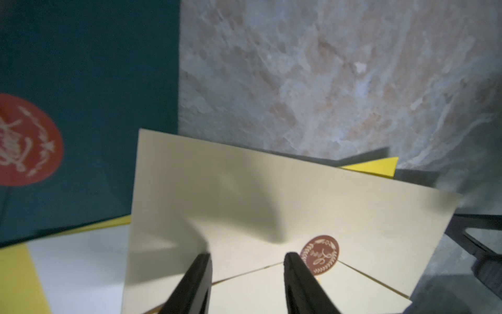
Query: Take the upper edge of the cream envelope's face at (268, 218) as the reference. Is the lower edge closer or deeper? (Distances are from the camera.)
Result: Deeper
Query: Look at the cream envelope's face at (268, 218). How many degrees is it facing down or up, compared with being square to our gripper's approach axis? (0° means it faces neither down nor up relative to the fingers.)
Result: Up by 11 deg
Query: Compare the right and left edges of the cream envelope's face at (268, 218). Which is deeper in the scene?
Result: Right
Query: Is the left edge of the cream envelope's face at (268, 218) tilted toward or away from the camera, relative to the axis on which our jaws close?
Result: Toward
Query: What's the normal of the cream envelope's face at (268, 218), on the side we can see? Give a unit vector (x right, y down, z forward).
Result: (0.28, 0.25, -0.93)
